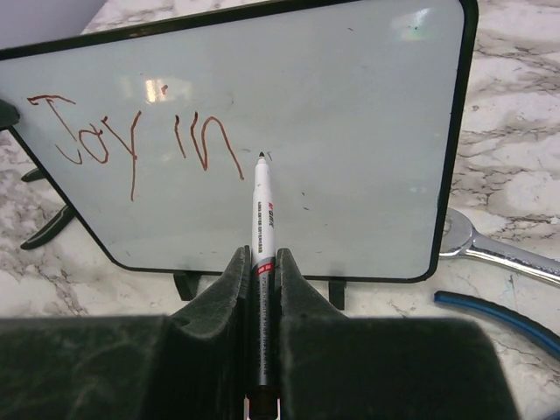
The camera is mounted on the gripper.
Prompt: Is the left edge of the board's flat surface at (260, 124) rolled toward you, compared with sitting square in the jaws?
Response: nope

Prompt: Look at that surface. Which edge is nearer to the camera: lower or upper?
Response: upper

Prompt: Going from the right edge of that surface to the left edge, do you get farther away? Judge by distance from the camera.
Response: yep

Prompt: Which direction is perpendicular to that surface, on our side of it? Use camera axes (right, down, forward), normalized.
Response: x=-0.22, y=0.66, z=-0.72

